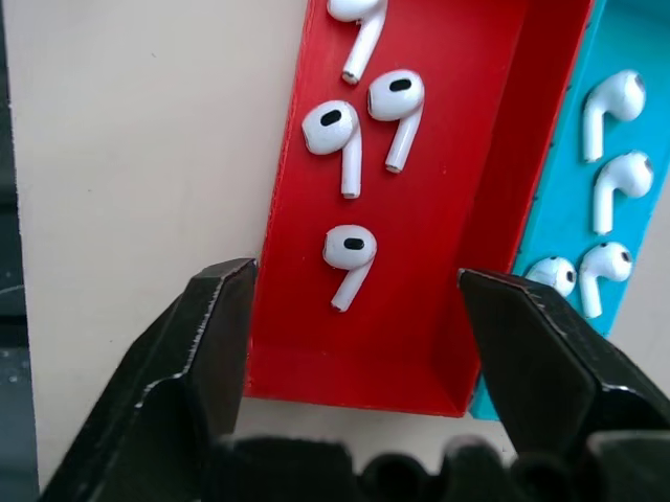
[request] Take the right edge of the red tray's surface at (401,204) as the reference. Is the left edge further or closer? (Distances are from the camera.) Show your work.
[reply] Normal (right, down, forward): x=0.15, y=0.22, z=-0.96
Result: Closer
